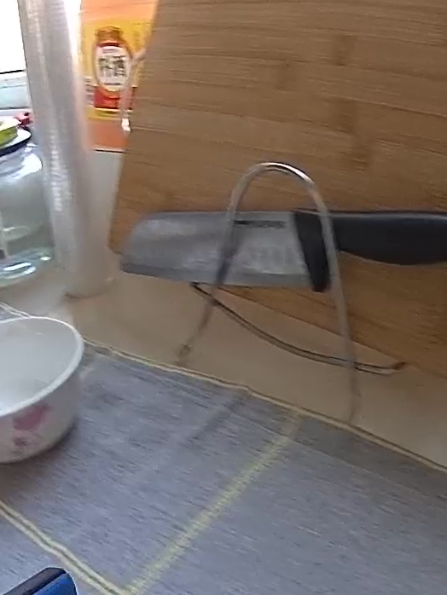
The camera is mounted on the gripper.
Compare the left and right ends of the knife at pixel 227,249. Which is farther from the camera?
Left
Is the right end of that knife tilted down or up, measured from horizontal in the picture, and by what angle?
Down by 2 degrees
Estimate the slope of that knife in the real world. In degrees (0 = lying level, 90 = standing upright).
12 degrees
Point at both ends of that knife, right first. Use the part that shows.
333,254 and 121,247
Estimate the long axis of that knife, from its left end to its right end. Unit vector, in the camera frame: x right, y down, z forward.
x=0.71, y=0.08, z=-0.70
